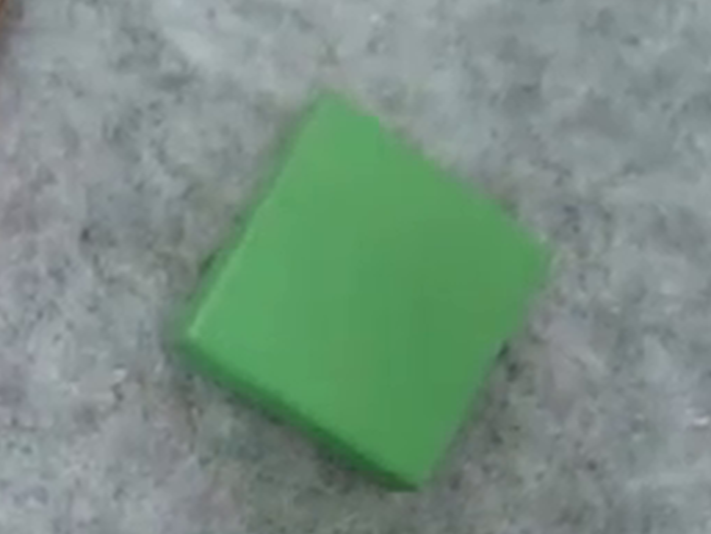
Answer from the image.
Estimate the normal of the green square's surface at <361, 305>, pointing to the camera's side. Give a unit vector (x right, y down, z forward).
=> [0.40, -0.25, -0.88]
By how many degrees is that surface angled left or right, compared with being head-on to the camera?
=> right by 25 deg
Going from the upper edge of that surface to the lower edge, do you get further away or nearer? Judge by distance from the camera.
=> nearer
